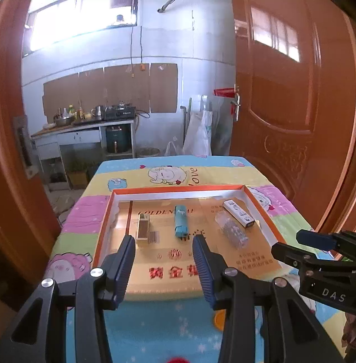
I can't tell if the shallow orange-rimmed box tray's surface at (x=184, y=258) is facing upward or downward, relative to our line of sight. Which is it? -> Up.
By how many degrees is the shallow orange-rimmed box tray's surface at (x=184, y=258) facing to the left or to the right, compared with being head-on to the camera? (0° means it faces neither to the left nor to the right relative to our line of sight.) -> Right by 6 degrees.
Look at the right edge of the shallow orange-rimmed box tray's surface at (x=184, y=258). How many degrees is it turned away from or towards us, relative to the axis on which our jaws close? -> Towards by 1 degree.
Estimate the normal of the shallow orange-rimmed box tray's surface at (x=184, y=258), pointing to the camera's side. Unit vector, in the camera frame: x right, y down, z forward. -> (0.04, -0.86, -0.50)
